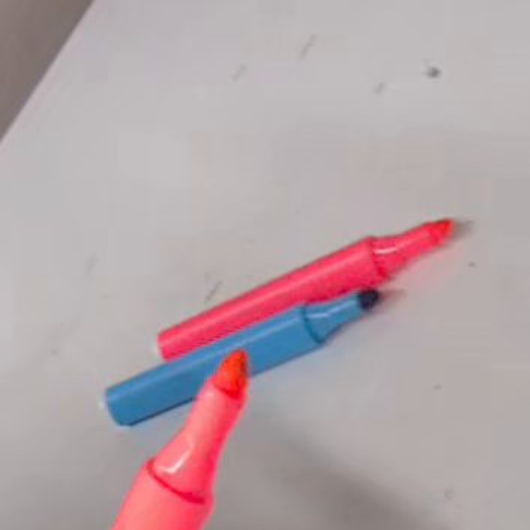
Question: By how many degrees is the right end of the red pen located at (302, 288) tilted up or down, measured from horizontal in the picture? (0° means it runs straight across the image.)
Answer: 21 degrees up

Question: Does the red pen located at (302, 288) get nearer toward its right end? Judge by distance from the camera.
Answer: Yes

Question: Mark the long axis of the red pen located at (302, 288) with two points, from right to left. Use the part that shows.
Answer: (454, 229) and (157, 344)

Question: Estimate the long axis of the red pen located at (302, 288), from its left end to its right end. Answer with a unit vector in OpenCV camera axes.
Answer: [0.85, -0.31, -0.44]

